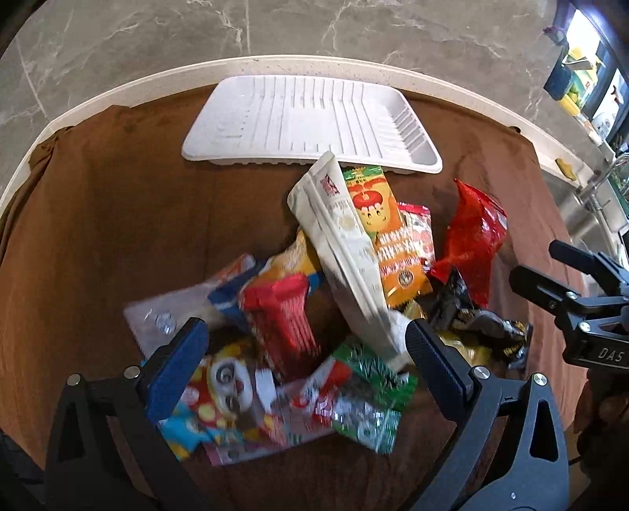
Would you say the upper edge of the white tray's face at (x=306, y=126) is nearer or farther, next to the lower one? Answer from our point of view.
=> Farther.
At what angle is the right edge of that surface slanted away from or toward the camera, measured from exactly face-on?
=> 7° away from the camera.
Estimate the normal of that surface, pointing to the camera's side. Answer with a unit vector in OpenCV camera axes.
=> (0.09, -0.43, -0.90)
